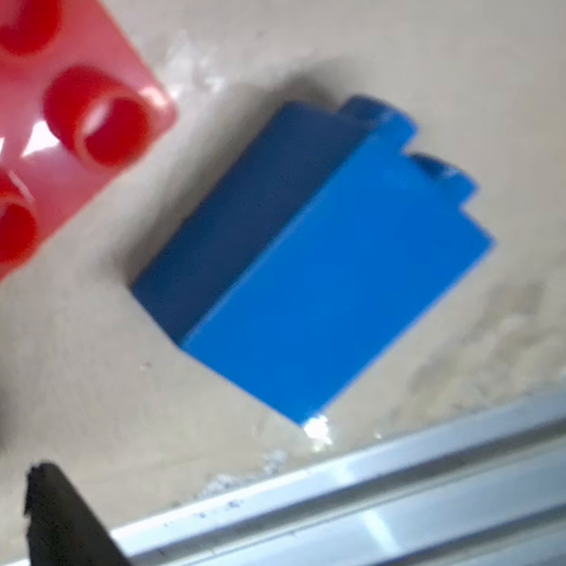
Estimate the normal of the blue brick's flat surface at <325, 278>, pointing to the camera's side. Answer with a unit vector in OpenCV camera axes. (0.58, 0.46, -0.67)
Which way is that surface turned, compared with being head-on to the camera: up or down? down
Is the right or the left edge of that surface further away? the right edge
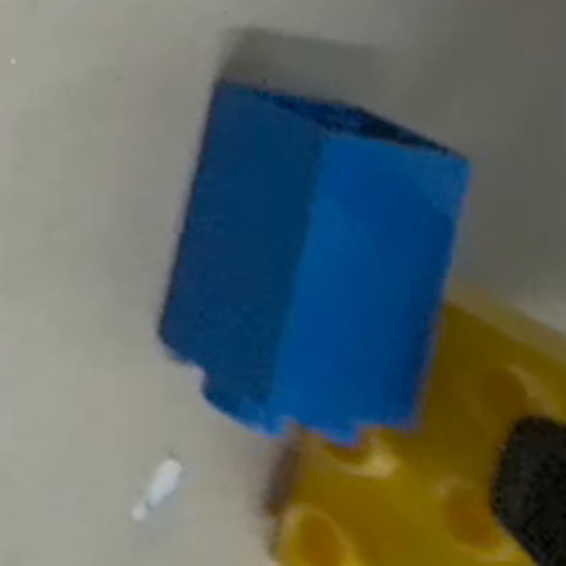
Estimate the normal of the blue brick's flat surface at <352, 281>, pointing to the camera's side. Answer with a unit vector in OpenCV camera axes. (0.74, 0.39, -0.55)
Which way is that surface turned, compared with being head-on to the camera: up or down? down
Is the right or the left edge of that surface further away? the right edge
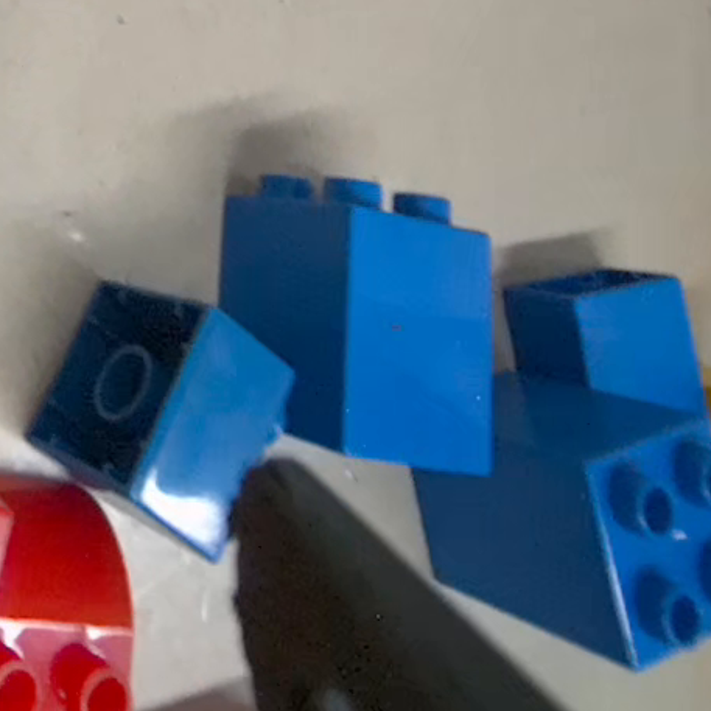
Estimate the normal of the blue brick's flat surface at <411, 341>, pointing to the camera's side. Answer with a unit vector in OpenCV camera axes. (0.70, 0.12, -0.70)
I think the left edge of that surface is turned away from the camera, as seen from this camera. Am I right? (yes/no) no
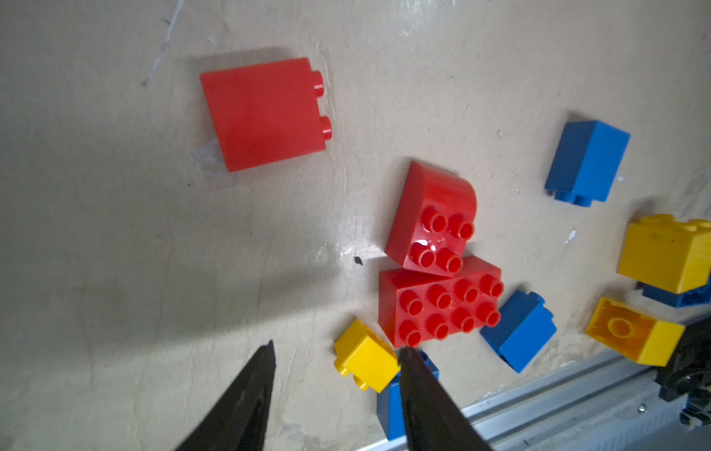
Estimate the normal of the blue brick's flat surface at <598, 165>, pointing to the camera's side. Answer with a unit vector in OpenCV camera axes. (0.31, 0.25, -0.92)
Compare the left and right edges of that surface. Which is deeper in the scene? the right edge
